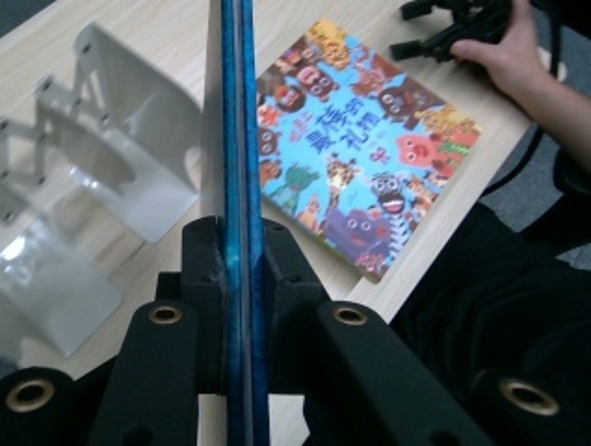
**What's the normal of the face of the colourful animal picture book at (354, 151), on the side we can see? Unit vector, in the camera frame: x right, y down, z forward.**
x=0.29, y=-0.34, z=-0.89

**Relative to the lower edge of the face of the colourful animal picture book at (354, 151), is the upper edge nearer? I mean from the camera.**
no

